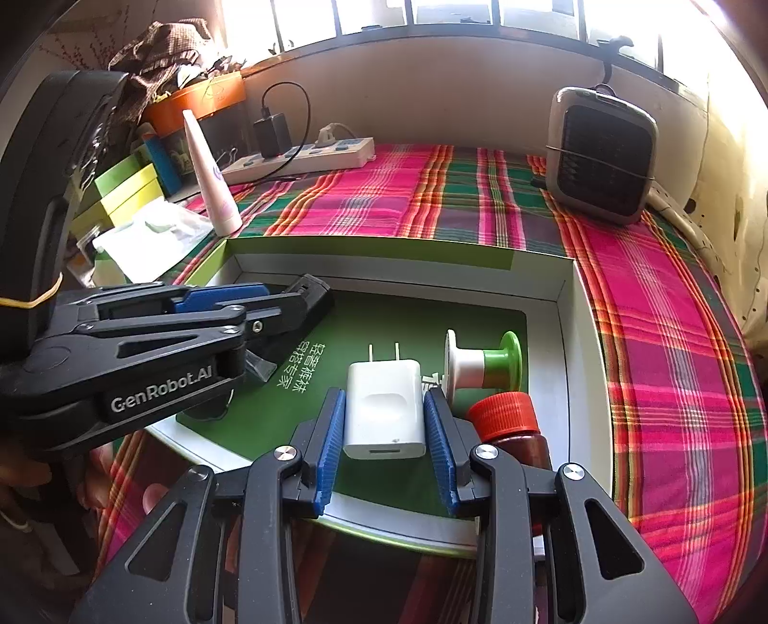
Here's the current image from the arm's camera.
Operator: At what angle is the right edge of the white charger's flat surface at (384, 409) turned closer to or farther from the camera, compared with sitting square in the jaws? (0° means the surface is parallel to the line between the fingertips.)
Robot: 4° closer
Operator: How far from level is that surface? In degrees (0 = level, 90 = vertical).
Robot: 2°
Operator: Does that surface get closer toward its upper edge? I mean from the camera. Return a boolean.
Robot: false
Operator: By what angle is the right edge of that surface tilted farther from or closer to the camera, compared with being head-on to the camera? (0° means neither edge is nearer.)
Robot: 4° closer
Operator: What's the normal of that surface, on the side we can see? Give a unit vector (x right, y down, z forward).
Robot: x=-0.06, y=-0.68, z=-0.73
